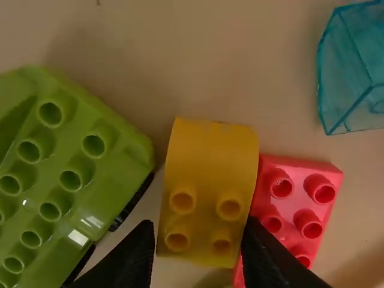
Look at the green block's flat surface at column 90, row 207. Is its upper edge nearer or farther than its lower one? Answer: Nearer
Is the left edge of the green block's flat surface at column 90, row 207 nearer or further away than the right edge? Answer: Further away
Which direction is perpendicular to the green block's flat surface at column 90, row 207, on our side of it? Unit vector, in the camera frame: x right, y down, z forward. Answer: x=-0.08, y=0.23, z=-0.97
